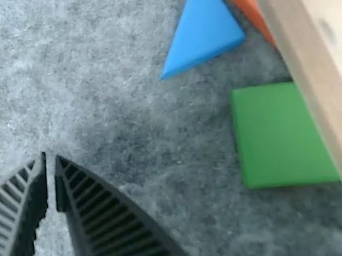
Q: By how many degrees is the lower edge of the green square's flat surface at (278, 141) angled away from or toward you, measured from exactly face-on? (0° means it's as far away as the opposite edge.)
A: 1 deg toward
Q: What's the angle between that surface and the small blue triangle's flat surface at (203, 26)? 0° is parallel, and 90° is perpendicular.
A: 1 deg
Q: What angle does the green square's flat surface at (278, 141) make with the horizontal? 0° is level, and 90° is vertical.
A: 3 deg
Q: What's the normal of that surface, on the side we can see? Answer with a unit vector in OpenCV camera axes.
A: (-0.05, -0.06, -1.00)
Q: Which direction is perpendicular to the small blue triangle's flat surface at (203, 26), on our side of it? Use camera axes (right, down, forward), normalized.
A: (-0.05, -0.07, -1.00)
